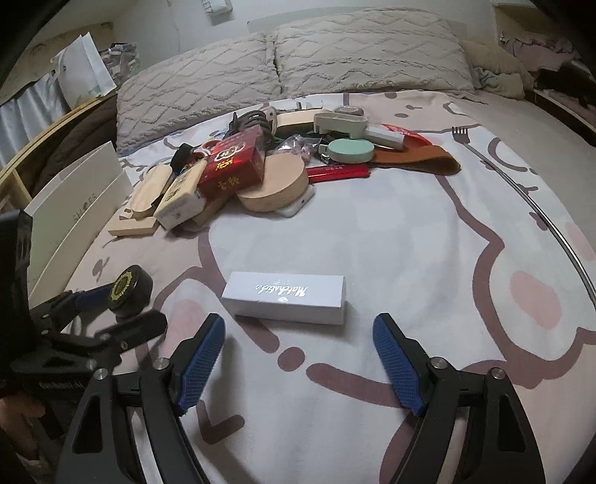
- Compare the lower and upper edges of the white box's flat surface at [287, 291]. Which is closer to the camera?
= The lower edge
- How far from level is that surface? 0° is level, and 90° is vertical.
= 2 degrees
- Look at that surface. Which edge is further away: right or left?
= The left edge
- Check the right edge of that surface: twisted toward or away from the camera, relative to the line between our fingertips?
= Toward the camera
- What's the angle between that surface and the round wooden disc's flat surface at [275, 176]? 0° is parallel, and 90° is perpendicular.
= 6 degrees
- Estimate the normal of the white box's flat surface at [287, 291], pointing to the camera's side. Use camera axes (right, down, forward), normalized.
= (-0.21, -0.67, -0.71)
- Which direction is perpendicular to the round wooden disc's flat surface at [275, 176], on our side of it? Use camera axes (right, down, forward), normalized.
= (-0.25, -0.60, -0.76)
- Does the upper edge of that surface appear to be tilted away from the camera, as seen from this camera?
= Yep
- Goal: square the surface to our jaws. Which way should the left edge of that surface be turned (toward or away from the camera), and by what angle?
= Turn it 14 degrees toward the camera
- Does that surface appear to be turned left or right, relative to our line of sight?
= Left
